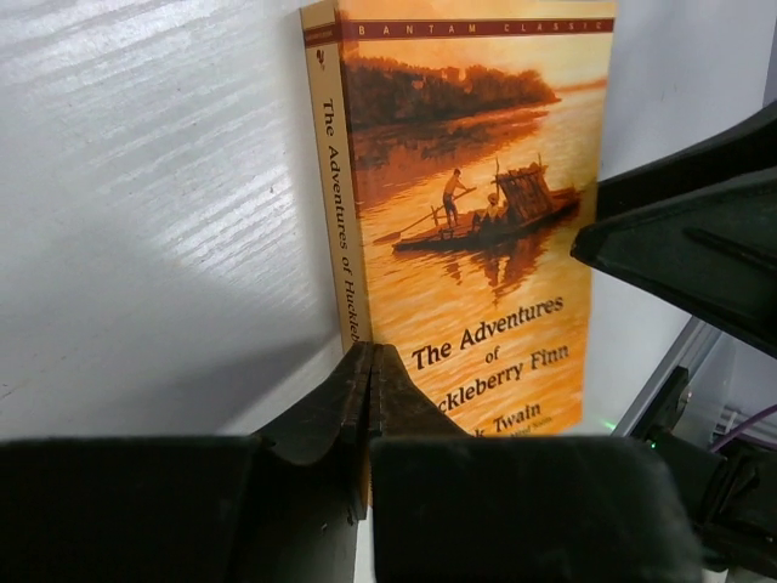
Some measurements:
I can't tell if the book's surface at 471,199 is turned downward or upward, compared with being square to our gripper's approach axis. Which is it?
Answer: up
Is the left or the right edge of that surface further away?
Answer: right
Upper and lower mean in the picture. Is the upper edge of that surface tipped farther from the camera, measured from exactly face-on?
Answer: no
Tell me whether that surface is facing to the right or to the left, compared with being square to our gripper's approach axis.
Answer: right
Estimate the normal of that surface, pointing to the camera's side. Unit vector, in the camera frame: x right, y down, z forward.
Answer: (0.52, 0.27, -0.81)
